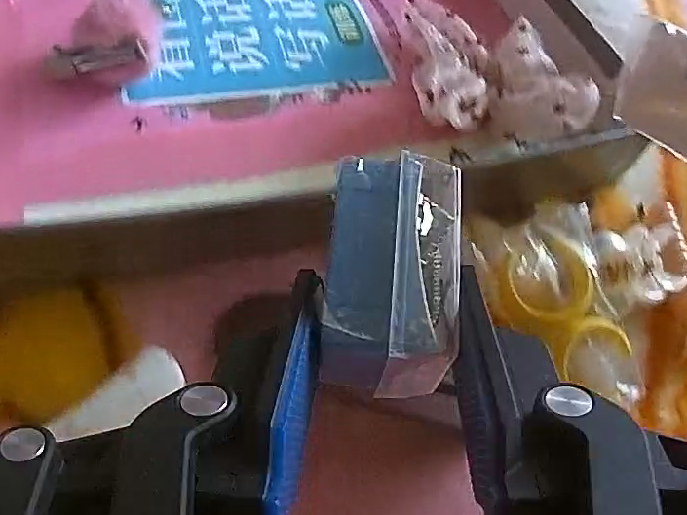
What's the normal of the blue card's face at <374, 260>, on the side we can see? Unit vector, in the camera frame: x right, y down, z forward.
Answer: x=-0.09, y=-0.45, z=-0.89
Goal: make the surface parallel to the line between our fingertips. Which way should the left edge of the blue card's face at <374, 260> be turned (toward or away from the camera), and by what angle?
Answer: Turn it 3° toward the camera.
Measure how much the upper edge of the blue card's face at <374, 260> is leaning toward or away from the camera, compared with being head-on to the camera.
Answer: 26° away.
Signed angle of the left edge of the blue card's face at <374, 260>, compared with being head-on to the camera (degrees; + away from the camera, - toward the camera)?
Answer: 3
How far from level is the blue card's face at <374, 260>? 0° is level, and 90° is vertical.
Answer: 18°.
